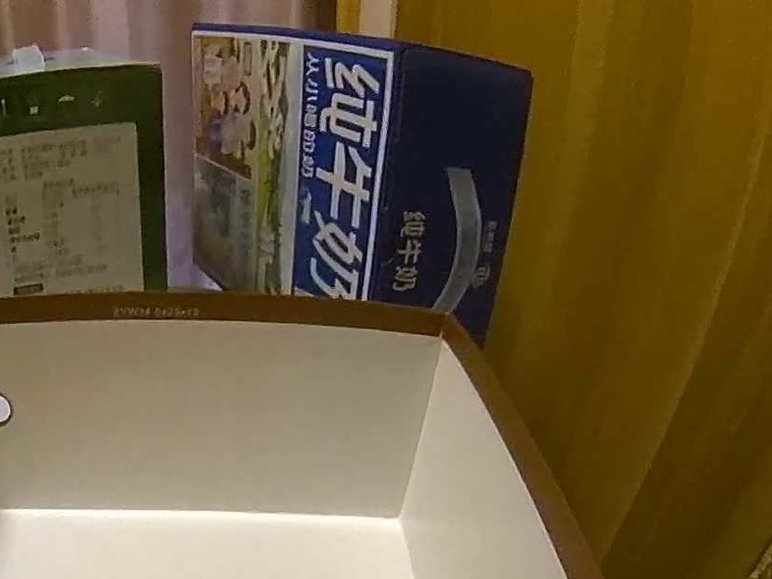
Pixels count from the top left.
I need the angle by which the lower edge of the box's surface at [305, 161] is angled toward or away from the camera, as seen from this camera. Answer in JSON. {"direction": "away", "degrees": 2}
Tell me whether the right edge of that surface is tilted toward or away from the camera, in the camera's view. toward
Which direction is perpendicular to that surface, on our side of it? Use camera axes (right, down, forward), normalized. [-0.83, 0.05, -0.55]
